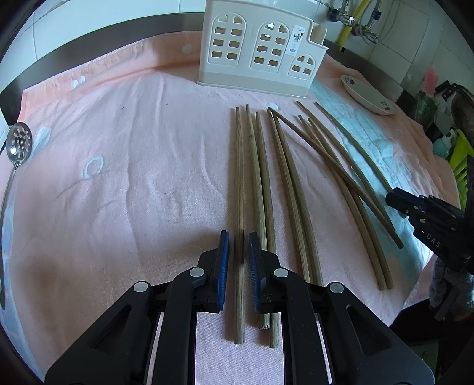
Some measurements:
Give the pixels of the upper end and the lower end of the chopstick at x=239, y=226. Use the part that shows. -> x=238, y=106 and x=240, y=344
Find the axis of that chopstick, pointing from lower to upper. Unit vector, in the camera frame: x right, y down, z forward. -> (0.00, -0.85, 0.53)
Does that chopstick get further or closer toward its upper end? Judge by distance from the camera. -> Further
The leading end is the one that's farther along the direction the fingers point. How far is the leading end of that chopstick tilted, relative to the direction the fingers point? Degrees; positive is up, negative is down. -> 42
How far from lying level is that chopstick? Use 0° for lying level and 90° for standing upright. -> 0 degrees
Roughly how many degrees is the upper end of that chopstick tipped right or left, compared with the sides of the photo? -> 0 degrees
